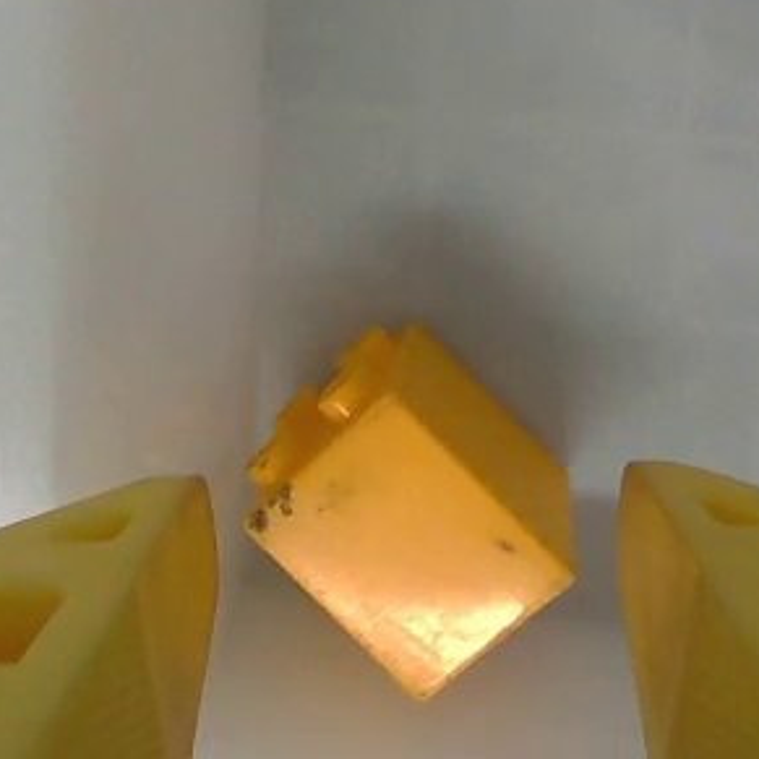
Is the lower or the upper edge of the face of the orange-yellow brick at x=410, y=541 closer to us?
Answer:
the upper edge
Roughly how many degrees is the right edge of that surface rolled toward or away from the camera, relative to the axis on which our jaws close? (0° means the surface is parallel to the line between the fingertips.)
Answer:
6 degrees toward the camera
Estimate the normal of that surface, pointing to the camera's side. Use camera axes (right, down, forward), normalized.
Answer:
[-0.13, 0.38, -0.91]
